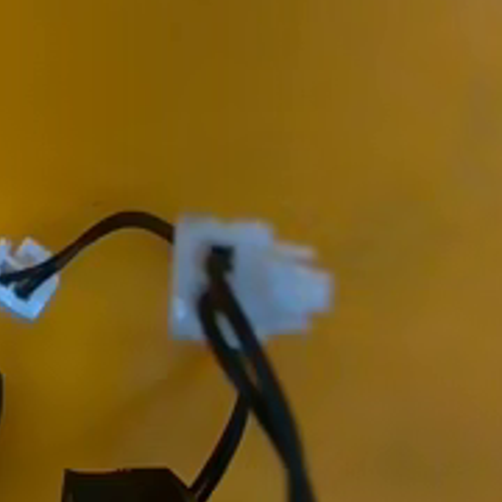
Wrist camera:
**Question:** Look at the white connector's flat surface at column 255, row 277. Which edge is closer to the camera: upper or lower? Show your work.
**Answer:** Normal (right, down, forward): (0.34, 0.53, -0.78)
Result: The upper edge.

